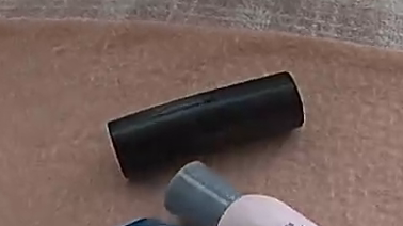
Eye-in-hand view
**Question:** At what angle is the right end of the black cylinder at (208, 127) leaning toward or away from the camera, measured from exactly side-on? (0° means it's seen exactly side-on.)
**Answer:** 5 degrees away from the camera

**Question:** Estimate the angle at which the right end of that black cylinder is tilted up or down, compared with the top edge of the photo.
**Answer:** 17 degrees up

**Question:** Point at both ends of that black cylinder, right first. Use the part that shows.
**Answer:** (302, 99) and (115, 158)

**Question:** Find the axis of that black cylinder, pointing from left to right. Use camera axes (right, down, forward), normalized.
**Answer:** (0.95, -0.31, 0.09)

